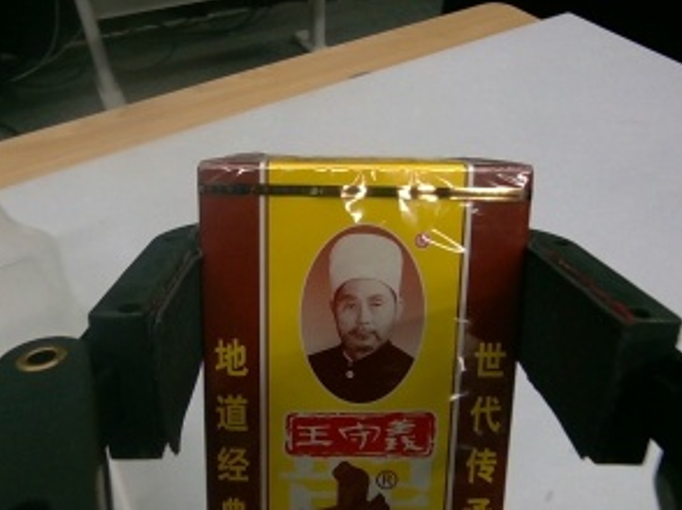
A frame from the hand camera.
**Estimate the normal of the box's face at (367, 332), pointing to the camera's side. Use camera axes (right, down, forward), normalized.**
[0.06, 0.16, -0.99]

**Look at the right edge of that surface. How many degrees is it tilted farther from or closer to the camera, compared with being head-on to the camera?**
farther by 6 degrees

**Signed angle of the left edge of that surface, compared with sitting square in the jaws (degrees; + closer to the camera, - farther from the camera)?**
0

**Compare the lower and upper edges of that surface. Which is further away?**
lower

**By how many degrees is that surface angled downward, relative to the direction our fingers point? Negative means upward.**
-11

